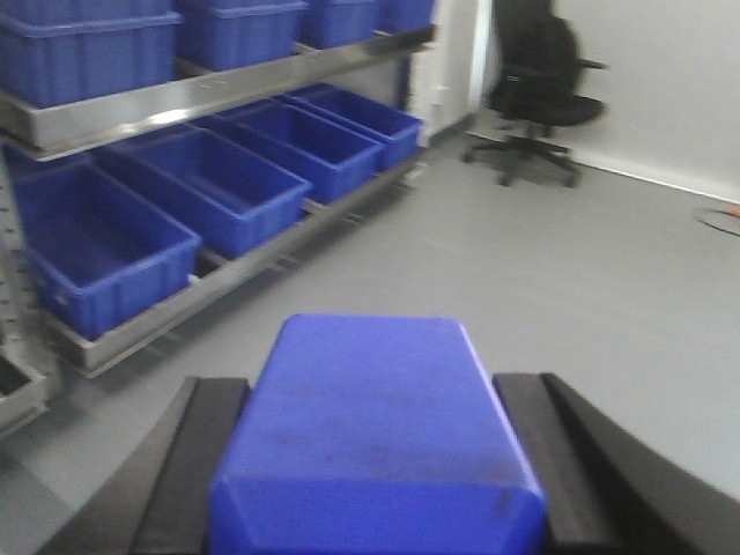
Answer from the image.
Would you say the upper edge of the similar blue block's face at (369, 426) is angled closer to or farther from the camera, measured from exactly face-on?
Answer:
Farther.
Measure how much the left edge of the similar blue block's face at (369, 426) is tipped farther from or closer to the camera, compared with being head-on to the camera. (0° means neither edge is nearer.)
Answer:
0 degrees.
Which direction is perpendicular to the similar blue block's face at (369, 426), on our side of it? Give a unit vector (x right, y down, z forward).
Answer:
(0.00, -0.93, -0.36)
